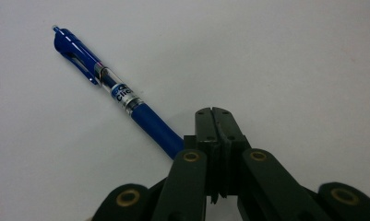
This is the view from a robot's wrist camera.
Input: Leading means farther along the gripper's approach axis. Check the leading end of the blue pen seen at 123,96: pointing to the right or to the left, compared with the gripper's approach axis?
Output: left
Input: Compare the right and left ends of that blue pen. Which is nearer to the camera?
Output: right
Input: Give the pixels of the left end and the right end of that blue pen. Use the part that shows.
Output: 51,28 and 180,151
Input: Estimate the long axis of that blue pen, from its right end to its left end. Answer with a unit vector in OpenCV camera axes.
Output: (-0.71, -0.62, 0.34)
